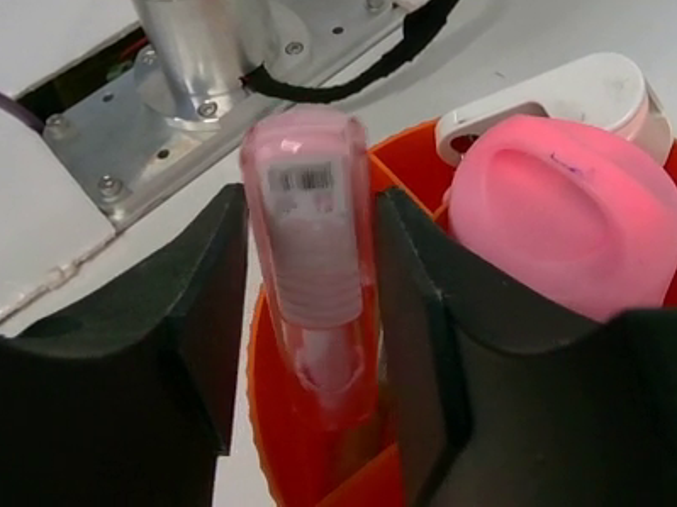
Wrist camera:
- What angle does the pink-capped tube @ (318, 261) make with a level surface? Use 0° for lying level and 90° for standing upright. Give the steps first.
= Ends: lower (340, 429); upper (297, 108)
Axis, upper to lower (right, down, forward): (0.09, 0.77, 0.63)
Up: (-0.12, -0.50, -0.86)
Result: 70°
